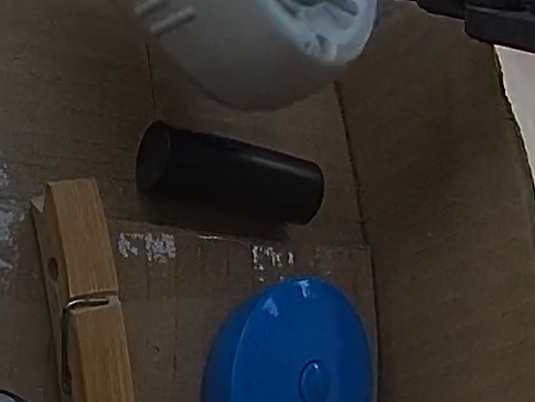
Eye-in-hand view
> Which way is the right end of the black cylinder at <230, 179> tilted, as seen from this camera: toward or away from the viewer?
Away
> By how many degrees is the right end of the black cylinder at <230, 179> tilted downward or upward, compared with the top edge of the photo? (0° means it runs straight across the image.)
14 degrees down
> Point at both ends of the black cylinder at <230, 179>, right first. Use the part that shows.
<322, 203> and <136, 156>
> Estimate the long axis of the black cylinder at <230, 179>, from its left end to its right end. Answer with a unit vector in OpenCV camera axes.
[0.74, 0.17, 0.65]
